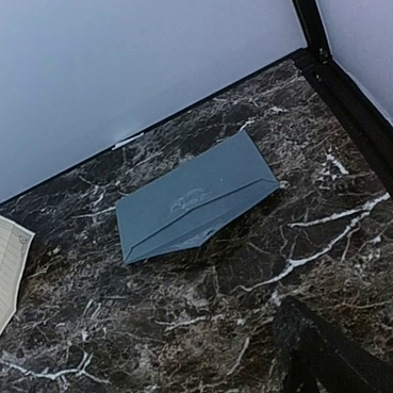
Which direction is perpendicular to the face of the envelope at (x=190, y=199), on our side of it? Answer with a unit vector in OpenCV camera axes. (-0.41, -0.54, -0.74)
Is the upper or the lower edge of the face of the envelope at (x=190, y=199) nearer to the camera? Lower.
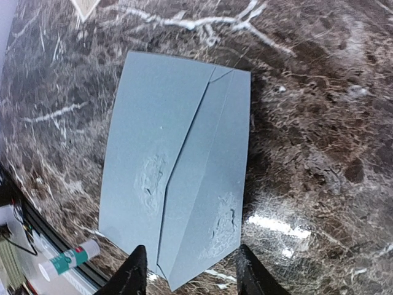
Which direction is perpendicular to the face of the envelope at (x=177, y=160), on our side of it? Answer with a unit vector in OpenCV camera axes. (-0.43, 0.09, -0.90)
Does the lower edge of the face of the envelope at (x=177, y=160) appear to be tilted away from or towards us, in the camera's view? Away.
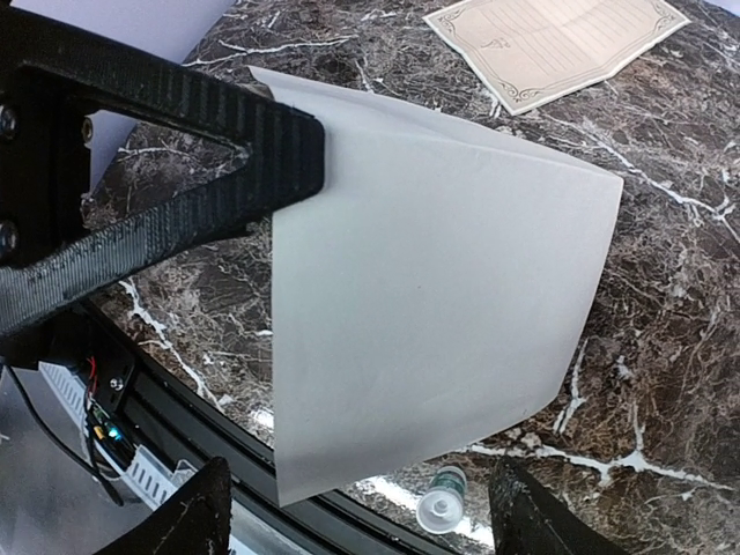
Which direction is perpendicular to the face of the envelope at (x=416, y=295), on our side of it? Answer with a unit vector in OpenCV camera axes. (0.45, 0.28, -0.84)
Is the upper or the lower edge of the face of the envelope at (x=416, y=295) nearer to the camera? Upper.
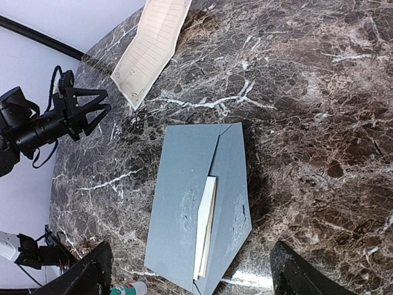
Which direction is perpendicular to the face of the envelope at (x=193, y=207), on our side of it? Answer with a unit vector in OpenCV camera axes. (-0.58, -0.22, -0.79)
